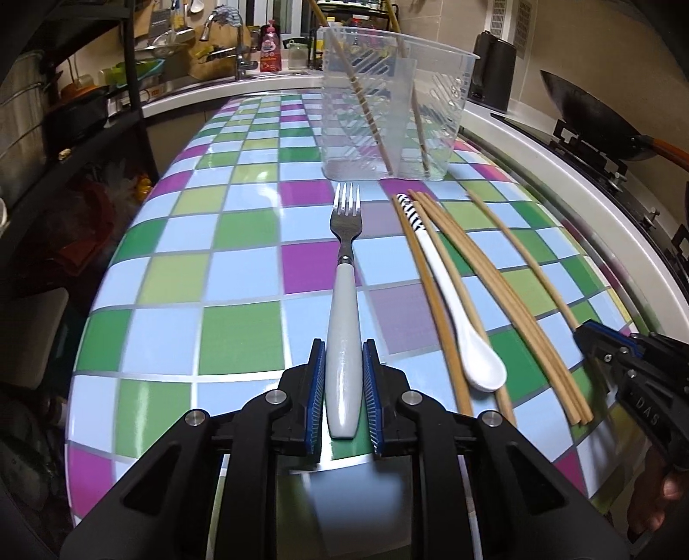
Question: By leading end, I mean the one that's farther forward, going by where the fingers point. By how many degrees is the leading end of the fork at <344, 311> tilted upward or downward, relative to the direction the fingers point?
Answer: 28 degrees upward

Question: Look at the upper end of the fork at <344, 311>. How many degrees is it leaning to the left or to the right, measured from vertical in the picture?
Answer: 1 degree to the right

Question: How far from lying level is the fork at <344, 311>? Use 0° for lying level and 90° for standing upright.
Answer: 6 degrees

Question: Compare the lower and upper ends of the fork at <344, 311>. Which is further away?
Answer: the upper end

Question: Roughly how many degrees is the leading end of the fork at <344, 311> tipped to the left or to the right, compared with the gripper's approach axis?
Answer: 1 degree to the right

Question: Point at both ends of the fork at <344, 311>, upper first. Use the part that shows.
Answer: <347, 183> and <341, 438>

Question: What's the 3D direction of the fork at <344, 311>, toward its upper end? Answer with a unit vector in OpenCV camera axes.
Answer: [0.02, -0.68, 0.73]

